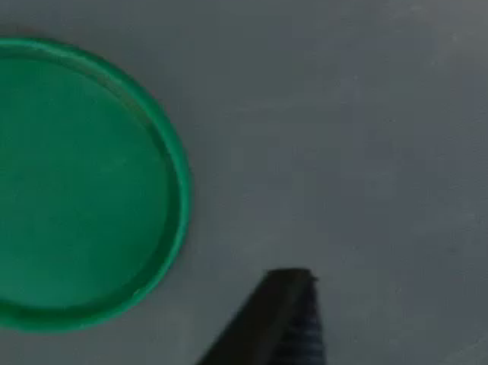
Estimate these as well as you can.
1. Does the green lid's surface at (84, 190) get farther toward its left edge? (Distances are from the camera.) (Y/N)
Y
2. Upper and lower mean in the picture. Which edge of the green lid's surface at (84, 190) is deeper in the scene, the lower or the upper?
The lower edge
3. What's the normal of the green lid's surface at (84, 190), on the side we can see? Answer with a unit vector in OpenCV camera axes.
(-0.27, 0.33, -0.91)
